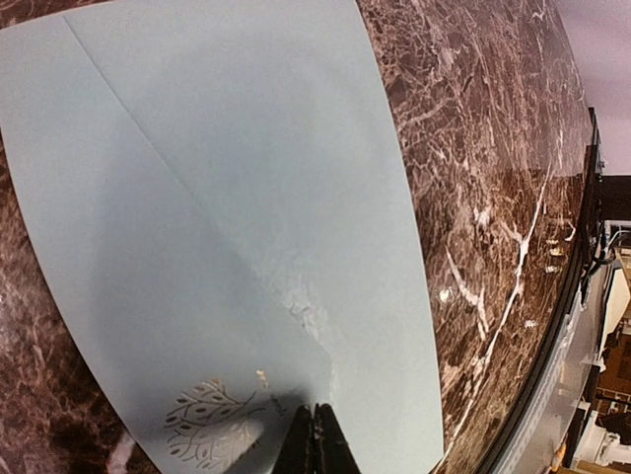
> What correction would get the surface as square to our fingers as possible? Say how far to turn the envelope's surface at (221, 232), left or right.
turn it 36 degrees left
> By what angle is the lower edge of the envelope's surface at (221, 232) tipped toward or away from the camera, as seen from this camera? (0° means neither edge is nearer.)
2 degrees away from the camera
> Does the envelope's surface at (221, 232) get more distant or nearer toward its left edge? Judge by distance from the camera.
nearer
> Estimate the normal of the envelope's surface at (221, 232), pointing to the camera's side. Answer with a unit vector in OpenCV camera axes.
x=0.58, y=0.05, z=-0.81
